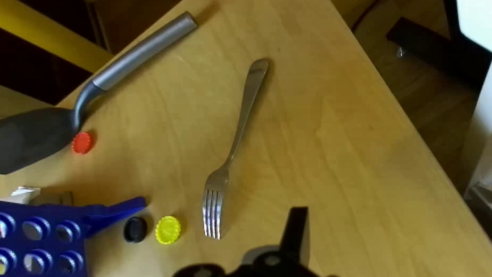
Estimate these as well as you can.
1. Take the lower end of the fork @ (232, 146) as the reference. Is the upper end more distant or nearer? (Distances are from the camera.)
More distant
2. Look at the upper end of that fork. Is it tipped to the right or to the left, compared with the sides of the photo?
Right
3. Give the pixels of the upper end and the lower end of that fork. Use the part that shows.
(263, 59) and (201, 236)
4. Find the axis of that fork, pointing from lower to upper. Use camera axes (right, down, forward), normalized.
(0.31, -0.92, 0.24)
